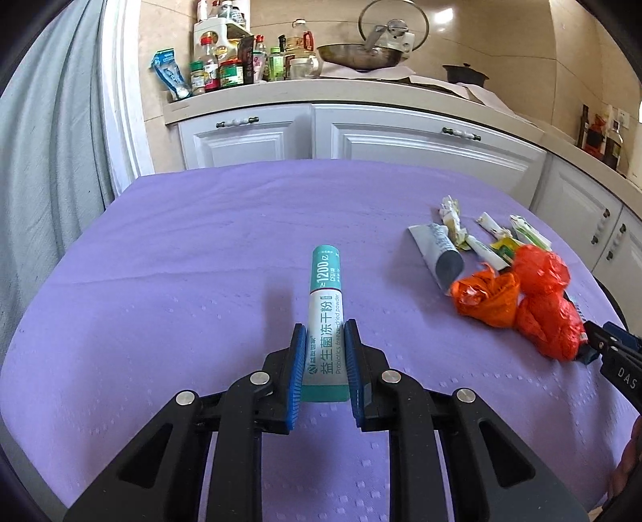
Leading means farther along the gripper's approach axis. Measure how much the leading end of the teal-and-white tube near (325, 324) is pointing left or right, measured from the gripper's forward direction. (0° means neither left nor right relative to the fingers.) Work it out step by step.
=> Ends: upper (326, 245); lower (323, 402)
Axis, lower to upper (right, down, forward): [0.03, -0.71, 0.70]
Fingers: [0.00, -0.23, 0.97]
Result: 2 degrees right.
